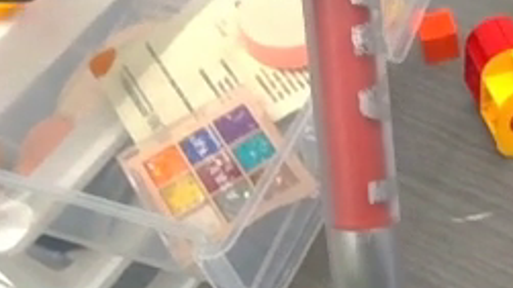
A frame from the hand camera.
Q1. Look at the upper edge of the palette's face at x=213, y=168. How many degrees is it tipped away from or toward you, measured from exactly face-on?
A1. Away by 33°.

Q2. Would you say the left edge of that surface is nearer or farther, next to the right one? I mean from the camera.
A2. Farther.

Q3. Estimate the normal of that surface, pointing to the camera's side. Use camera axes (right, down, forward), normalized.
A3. (-0.27, -0.53, -0.80)

